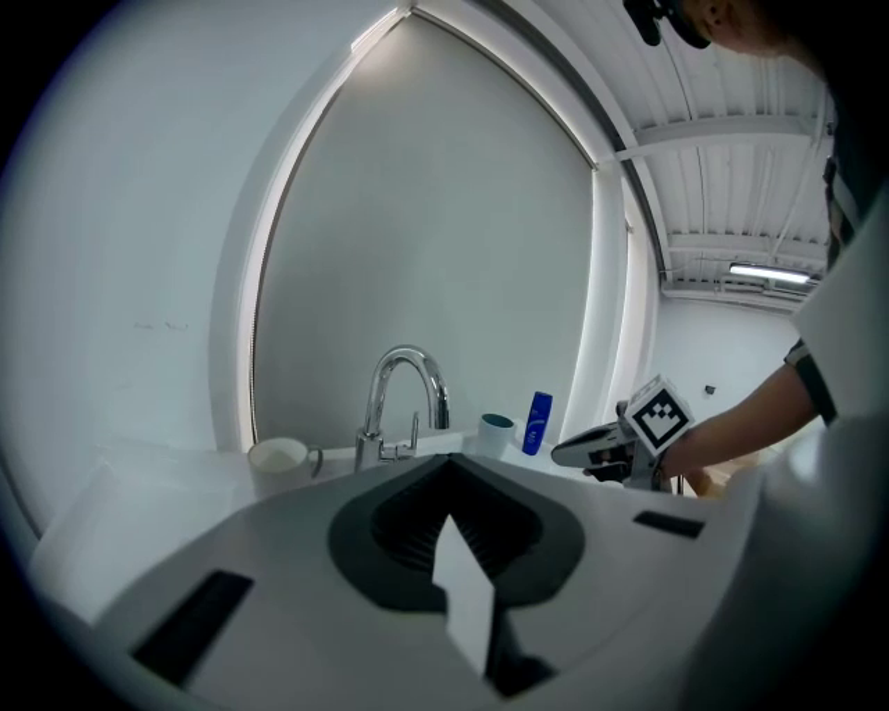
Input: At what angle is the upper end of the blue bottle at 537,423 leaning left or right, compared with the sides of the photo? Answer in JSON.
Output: {"direction": "right", "degrees": 14}
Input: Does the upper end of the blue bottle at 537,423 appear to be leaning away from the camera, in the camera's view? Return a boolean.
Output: False
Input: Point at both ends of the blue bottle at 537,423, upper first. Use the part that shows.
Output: 544,392 and 528,454
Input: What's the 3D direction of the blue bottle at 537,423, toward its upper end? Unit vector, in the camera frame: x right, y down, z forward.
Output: [0.13, -0.98, -0.13]
